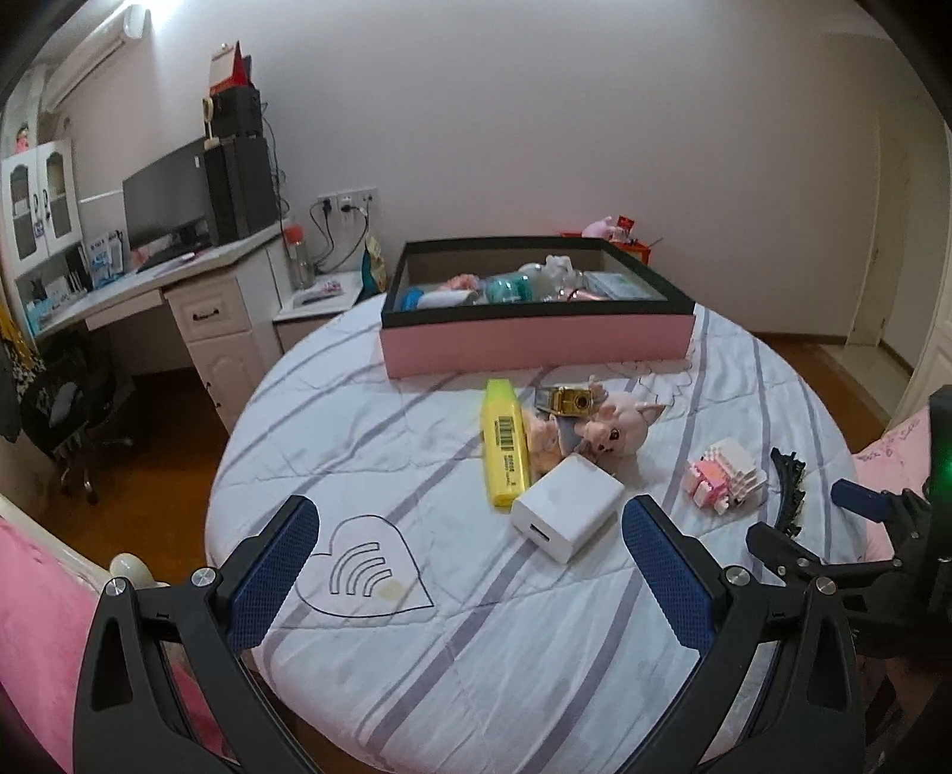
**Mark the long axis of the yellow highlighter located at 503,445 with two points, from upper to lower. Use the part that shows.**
497,378 and 509,512

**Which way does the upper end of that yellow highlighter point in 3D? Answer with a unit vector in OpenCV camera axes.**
(-0.01, -0.64, 0.77)

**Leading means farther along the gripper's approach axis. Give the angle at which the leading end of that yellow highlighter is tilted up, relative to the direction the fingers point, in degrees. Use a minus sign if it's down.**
25

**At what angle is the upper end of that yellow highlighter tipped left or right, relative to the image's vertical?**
5° left

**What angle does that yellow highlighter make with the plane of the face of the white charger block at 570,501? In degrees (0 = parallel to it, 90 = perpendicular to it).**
3°

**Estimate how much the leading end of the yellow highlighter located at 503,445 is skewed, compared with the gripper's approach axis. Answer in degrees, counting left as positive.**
-1

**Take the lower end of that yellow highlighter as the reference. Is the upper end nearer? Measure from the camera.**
no

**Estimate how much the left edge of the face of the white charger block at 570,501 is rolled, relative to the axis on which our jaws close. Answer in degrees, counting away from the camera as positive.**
1

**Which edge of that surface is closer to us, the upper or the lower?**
the lower edge

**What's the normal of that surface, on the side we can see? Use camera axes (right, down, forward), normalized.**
(0.02, -0.80, -0.60)

